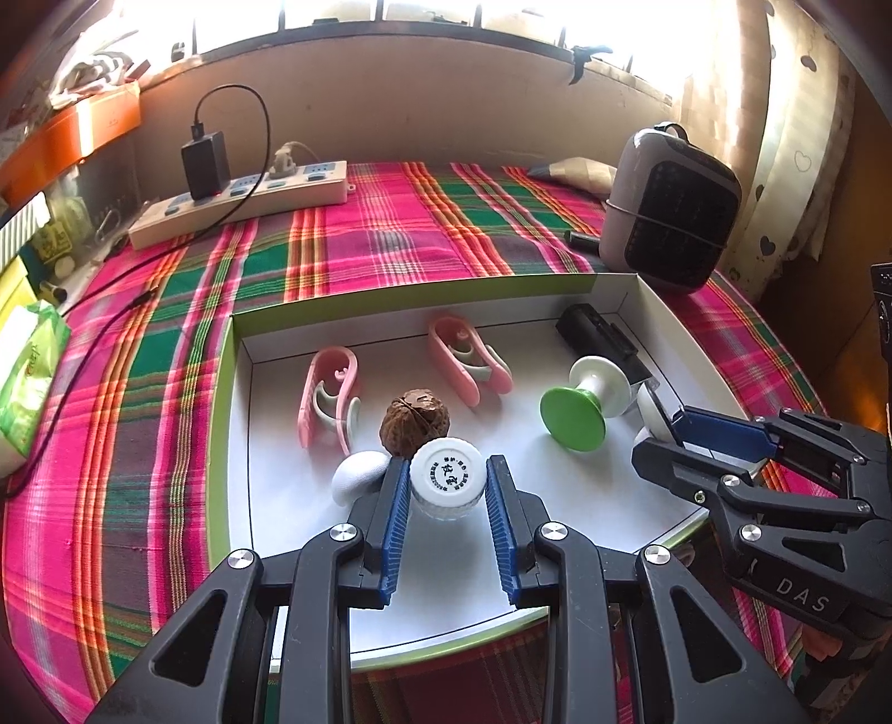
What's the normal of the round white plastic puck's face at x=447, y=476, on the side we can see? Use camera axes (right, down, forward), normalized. (0.02, -0.65, -0.76)
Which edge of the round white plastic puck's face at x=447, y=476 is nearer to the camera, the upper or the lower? The lower edge
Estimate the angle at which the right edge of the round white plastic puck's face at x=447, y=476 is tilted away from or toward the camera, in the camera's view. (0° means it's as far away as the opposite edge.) 2 degrees away from the camera
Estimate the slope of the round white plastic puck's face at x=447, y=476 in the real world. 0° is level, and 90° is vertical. 4 degrees
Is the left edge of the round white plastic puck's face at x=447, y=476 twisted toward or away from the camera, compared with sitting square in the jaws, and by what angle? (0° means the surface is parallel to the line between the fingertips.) 1 degree toward the camera
